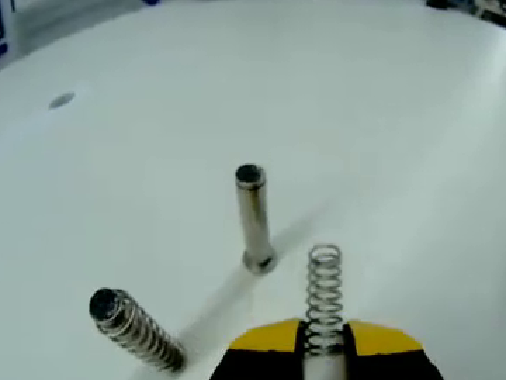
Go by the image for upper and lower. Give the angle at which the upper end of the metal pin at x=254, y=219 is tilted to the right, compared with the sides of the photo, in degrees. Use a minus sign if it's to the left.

-8

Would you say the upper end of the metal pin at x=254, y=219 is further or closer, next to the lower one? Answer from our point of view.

Closer.

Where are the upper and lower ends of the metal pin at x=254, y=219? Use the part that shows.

x=248, y=164 and x=262, y=274

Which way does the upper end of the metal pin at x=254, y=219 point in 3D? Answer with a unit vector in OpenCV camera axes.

x=-0.08, y=-0.70, z=-0.71

